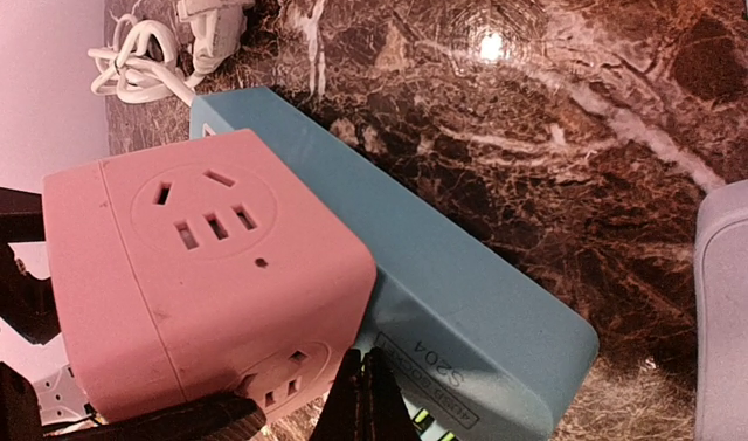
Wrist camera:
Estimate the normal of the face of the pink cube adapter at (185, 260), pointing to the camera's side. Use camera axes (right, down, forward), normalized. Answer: (0.21, -0.74, -0.64)
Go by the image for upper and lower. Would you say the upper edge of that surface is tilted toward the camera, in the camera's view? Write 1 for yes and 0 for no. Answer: 0
